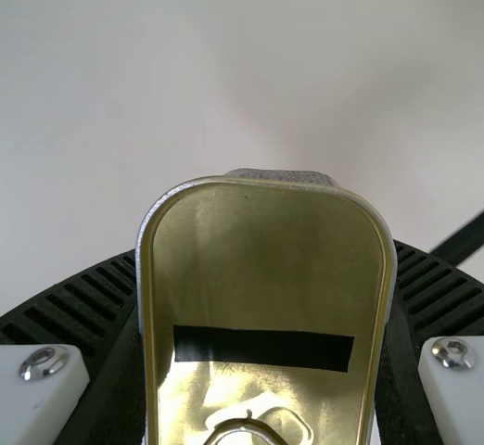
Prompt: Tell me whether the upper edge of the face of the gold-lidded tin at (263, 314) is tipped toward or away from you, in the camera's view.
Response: Toward me.

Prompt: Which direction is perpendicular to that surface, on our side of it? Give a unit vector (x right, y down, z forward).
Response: [-0.11, 0.15, -0.98]

